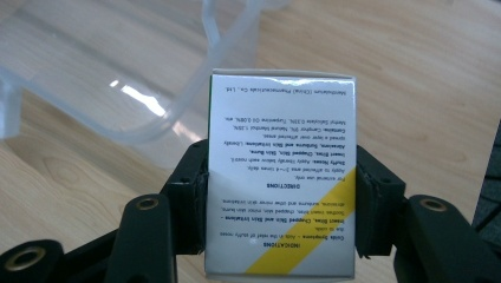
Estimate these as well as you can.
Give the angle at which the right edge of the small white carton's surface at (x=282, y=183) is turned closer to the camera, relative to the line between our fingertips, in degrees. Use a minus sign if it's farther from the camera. 3
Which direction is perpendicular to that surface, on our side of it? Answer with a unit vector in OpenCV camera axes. [-0.04, -0.09, -1.00]
